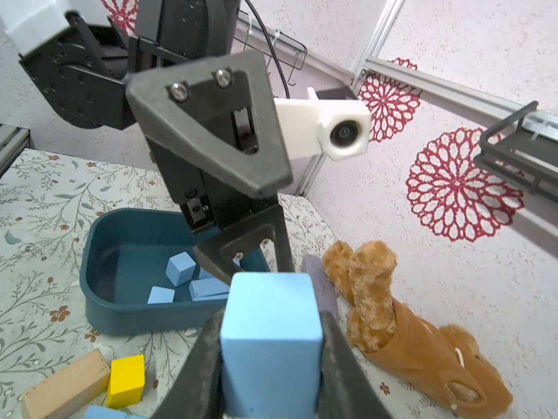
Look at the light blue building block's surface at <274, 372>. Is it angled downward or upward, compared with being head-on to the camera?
down
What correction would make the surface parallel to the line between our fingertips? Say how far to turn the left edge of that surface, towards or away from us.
turn it away from us by 2 degrees
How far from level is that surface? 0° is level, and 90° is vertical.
78 degrees
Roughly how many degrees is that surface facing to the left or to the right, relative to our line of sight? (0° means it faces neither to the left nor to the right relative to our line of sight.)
right by 3 degrees
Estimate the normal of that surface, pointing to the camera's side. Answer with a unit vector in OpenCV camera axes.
(0.06, 0.33, -0.94)
